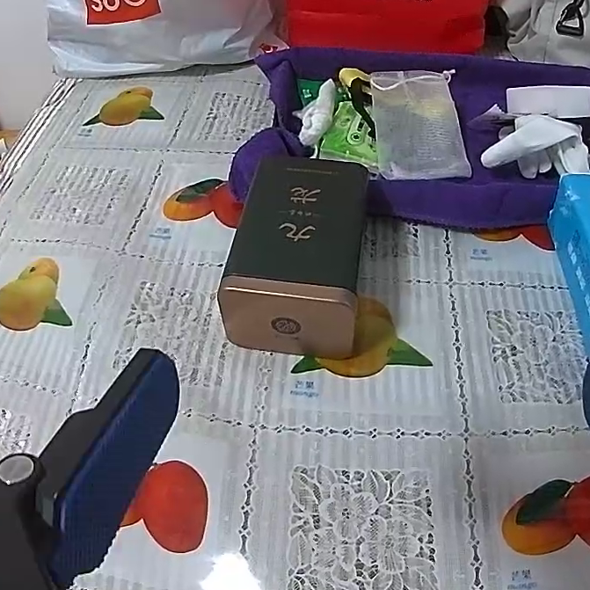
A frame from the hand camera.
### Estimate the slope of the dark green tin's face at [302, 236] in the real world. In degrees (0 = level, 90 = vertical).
0°

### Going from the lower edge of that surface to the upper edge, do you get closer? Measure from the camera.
no

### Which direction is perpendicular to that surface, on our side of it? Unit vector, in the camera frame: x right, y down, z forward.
[-0.03, -0.58, -0.81]

